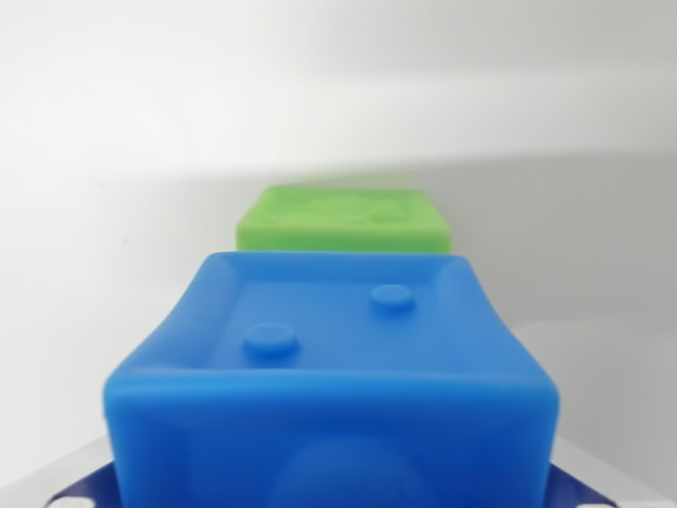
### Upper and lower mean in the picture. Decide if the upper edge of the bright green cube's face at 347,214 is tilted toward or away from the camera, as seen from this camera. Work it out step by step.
Normal (right, down, forward): [0.01, -0.95, -0.30]
Result: away

